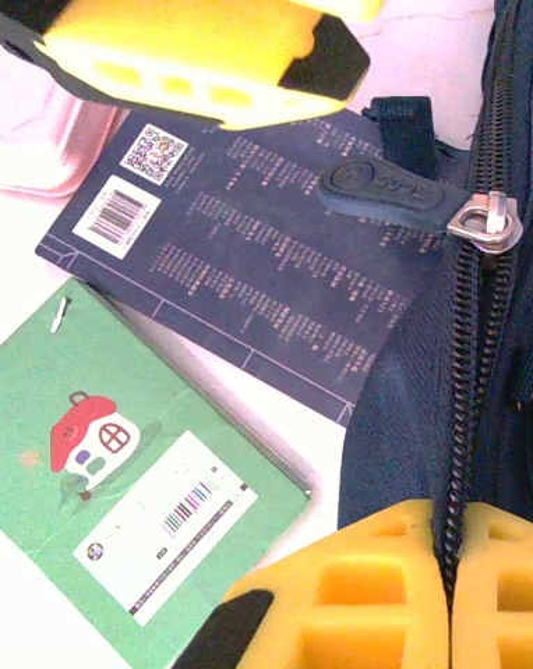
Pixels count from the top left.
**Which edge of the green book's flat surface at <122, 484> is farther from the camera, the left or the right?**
Left.

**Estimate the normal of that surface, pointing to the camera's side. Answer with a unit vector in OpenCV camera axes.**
(-0.29, -0.23, -0.93)

